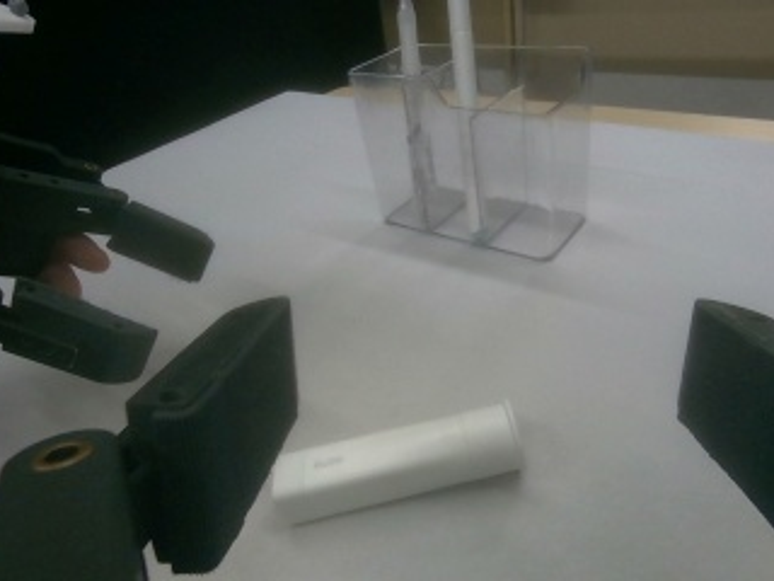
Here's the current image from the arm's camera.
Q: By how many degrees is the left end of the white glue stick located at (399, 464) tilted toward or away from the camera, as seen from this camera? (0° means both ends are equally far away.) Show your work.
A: Ends: left (272, 497); right (518, 433)
Axis, right to left (right, down, forward): x=-0.97, y=0.25, z=0.08
Result: 8 degrees away
